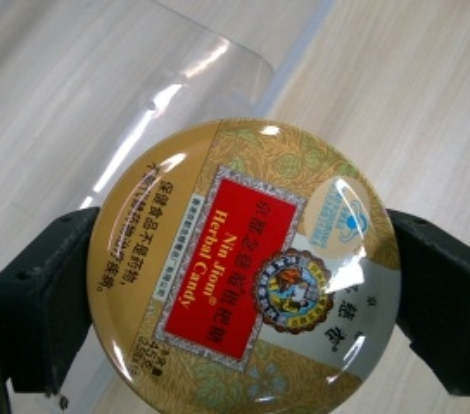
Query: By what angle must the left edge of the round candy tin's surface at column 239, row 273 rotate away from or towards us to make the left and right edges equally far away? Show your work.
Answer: Normal (right, down, forward): [0.08, -0.08, -0.99]
Result: turn it away from us by 5°
